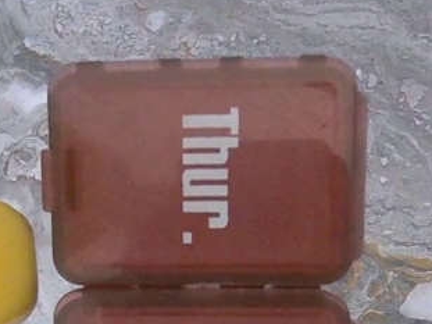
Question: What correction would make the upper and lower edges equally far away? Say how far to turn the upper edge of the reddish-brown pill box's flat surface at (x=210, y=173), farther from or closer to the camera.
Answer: Turn it 6 degrees closer to the camera

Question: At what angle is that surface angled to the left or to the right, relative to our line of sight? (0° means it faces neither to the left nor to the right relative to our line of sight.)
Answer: 2 degrees left

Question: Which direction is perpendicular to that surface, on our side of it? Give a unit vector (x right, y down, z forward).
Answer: x=-0.03, y=-0.12, z=-0.99

